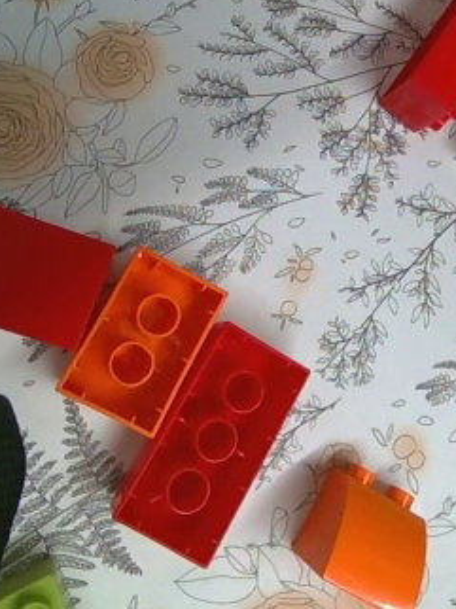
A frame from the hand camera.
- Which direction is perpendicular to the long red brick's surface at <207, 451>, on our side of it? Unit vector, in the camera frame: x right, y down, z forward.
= (0.09, -0.10, -0.99)
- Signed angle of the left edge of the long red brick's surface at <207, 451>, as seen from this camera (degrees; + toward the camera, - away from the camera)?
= 4
